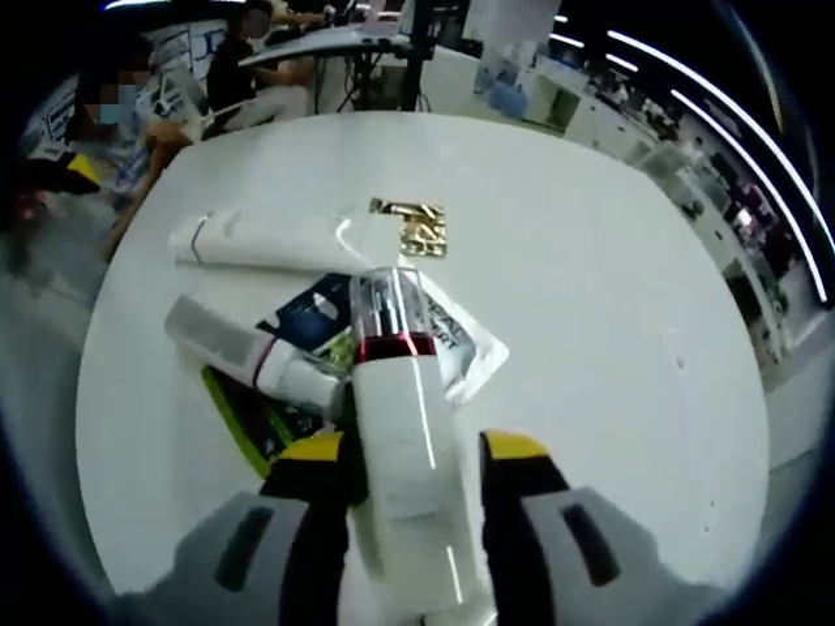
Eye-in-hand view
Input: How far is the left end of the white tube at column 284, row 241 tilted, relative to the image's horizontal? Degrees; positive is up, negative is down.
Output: 2
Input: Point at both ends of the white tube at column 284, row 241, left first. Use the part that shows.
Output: column 171, row 241 and column 399, row 249
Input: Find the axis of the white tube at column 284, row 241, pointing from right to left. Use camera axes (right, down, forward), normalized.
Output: x=-0.98, y=-0.08, z=-0.19
